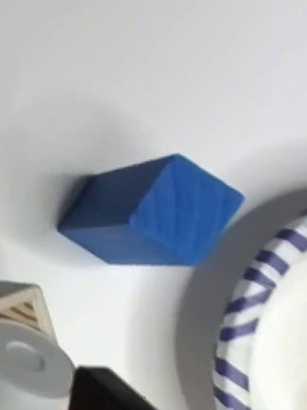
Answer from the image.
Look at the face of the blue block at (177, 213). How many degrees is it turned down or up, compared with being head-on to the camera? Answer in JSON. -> {"direction": "up", "degrees": 4}
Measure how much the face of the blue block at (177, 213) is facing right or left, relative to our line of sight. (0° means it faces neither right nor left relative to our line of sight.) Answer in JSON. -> {"direction": "right", "degrees": 32}
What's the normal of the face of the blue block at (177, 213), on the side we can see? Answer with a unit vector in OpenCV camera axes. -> x=0.50, y=-0.07, z=-0.86
